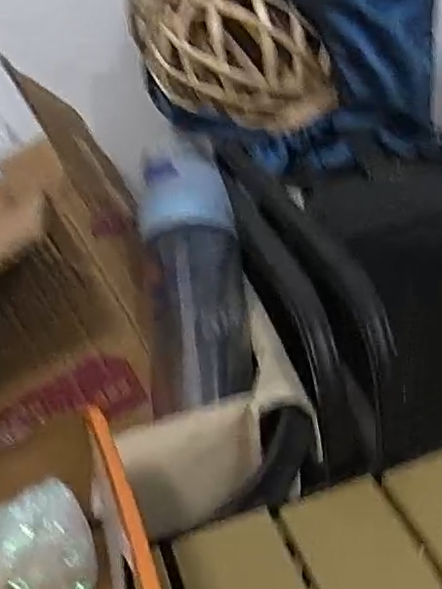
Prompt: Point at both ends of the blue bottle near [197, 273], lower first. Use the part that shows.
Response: [216, 408] and [173, 139]

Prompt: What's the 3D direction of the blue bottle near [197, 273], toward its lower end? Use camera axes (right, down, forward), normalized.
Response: (0.13, 0.91, -0.39)

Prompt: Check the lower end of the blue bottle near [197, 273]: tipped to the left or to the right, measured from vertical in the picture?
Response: Right

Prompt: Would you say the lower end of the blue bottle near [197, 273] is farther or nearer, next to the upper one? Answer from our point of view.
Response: Nearer

